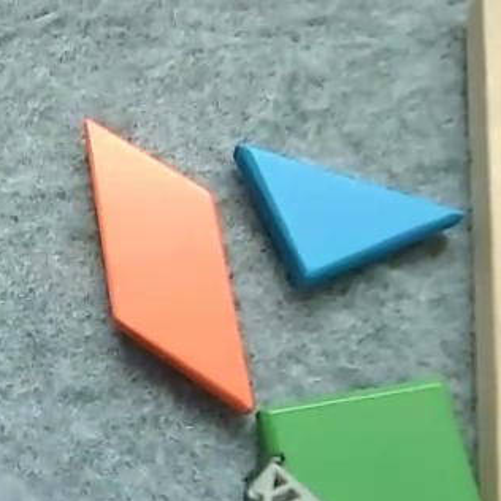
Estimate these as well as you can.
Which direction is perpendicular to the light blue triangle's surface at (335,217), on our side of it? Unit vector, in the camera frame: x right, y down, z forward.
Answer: [0.14, -0.35, -0.92]
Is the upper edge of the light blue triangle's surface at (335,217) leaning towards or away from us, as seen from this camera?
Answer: away
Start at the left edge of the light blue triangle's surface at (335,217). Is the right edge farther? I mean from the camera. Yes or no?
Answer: yes
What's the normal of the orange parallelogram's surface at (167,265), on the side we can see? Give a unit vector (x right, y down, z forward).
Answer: [0.15, -0.36, -0.92]
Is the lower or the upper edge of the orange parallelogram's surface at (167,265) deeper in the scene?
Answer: upper
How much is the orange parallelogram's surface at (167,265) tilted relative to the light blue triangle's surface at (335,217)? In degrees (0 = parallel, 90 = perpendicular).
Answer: 1 degree
